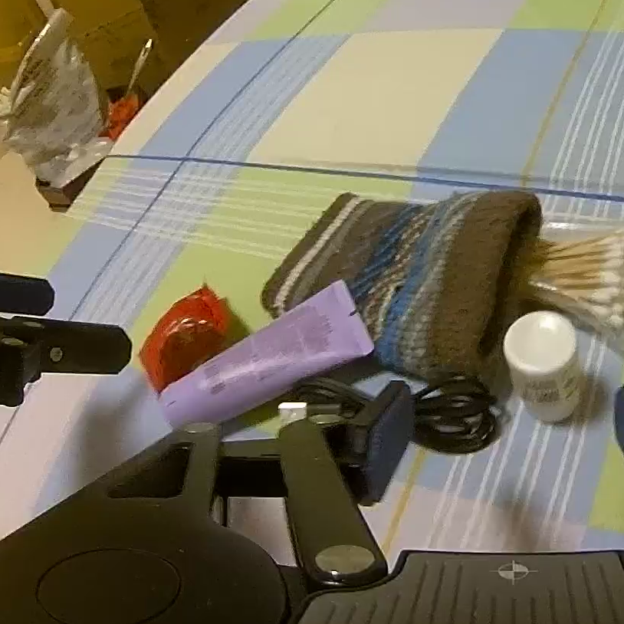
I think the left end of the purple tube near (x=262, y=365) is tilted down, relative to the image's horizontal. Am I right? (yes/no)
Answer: Yes.
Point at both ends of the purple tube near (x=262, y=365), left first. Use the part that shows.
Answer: (x=166, y=418) and (x=360, y=313)
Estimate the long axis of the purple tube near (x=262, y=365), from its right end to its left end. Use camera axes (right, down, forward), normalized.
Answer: x=-0.88, y=0.47, z=0.06
